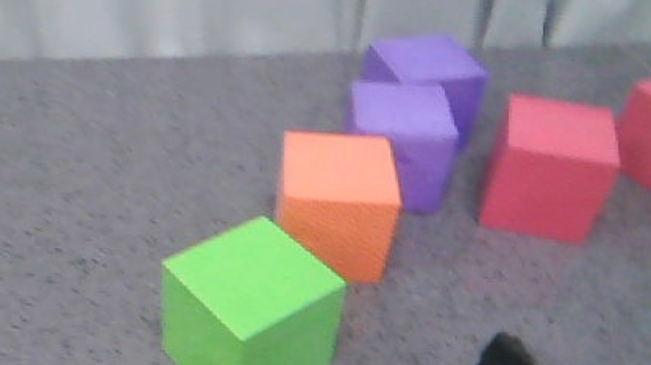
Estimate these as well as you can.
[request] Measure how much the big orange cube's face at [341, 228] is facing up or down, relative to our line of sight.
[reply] 43 degrees down.
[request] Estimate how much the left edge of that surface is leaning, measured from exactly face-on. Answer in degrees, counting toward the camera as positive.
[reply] 5
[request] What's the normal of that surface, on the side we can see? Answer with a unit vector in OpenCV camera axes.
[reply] [0.06, 0.63, -0.78]
